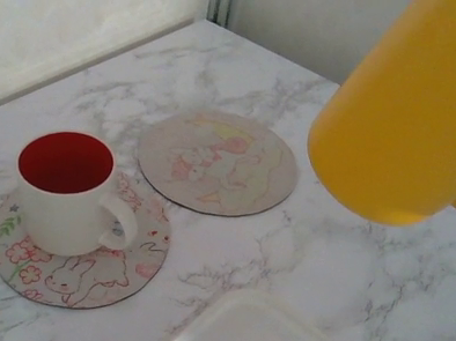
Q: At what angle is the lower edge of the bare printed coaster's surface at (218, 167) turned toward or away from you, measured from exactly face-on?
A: toward by 51°
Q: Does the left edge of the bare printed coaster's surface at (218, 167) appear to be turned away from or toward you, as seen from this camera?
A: toward
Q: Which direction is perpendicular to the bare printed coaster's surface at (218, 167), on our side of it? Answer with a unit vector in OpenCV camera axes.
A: [0.20, -0.76, -0.62]
